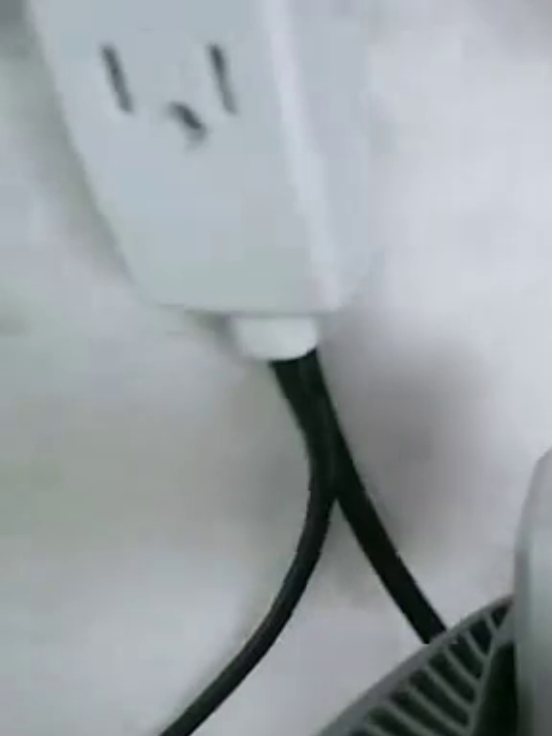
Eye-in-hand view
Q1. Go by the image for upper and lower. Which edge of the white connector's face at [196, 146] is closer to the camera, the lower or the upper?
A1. Upper

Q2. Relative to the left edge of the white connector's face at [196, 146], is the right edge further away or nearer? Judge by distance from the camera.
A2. Nearer

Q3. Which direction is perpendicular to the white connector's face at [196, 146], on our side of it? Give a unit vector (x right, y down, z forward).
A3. x=-0.19, y=0.64, z=-0.74

